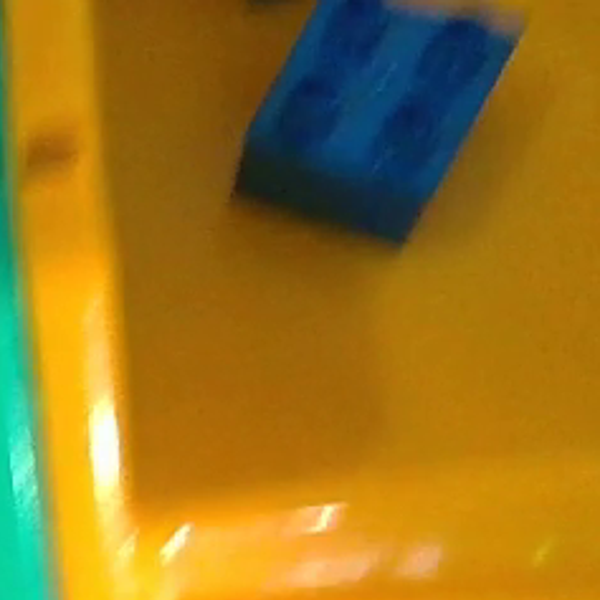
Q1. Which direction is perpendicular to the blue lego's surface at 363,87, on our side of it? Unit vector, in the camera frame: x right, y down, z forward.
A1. (0.17, -0.37, -0.91)

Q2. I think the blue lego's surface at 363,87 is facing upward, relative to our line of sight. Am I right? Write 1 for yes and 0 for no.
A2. 1

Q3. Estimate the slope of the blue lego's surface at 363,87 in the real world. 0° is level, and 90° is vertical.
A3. 4°.

